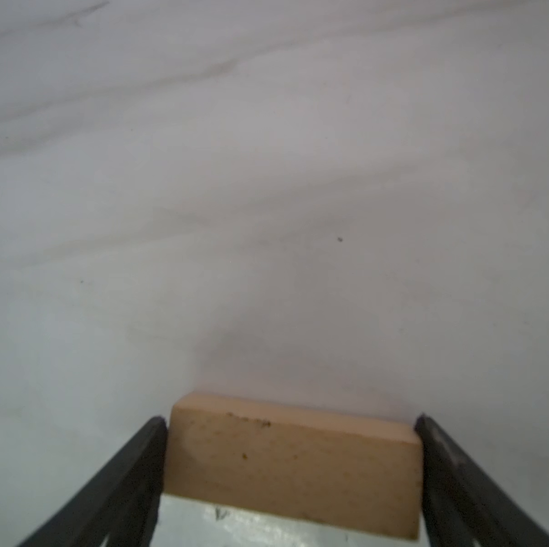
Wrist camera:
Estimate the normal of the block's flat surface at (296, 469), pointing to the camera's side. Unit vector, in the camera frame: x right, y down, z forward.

(-0.15, -0.12, -0.98)

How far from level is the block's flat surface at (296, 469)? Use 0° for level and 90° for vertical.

7°

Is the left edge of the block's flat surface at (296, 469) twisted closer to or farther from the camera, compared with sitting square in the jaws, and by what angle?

7° farther from the camera

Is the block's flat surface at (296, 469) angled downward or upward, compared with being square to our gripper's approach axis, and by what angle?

36° upward

